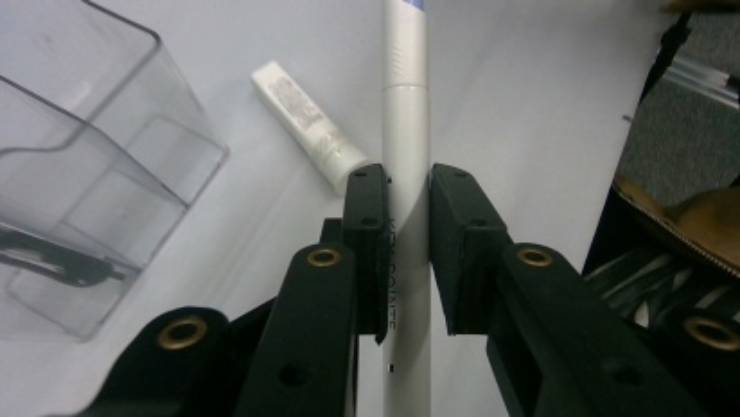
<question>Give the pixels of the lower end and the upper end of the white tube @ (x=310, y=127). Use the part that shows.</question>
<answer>(x=357, y=182) and (x=258, y=68)</answer>
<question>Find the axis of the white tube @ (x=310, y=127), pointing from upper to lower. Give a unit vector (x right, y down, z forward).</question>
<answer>(0.62, 0.73, -0.29)</answer>
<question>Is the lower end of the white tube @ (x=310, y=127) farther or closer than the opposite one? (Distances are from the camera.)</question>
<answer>closer</answer>
